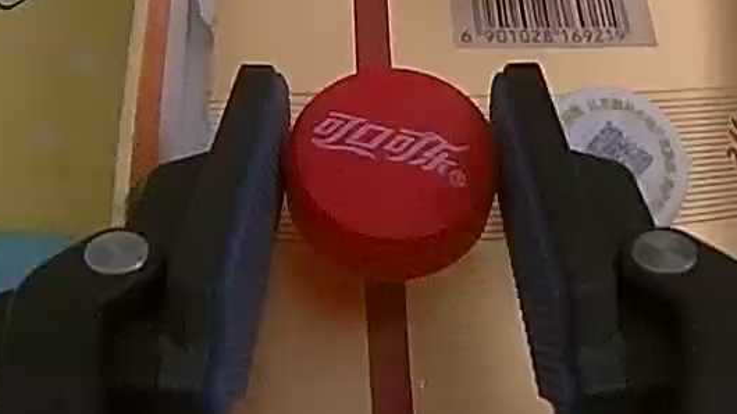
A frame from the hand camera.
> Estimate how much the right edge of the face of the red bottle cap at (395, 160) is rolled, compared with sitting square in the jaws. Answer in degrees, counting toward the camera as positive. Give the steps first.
Normal (right, down, forward): [0.06, -0.44, -0.90]
Line between the fingertips: [1.00, 0.01, -0.01]
Result: -4
